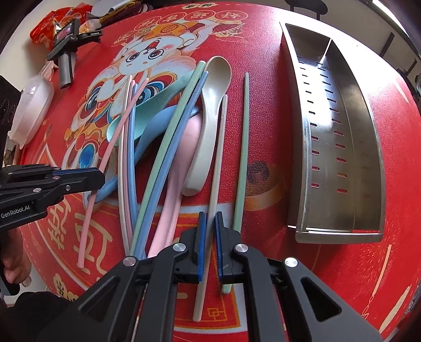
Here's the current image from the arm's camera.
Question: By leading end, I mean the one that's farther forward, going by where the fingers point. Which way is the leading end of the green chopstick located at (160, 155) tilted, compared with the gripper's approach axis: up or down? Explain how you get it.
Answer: Ends: upper (204, 61); lower (131, 255)
Axis, lower to upper (right, down, forward): (0.32, -0.94, 0.11)
Fingers: (-0.01, -0.23, 0.97)
Result: up

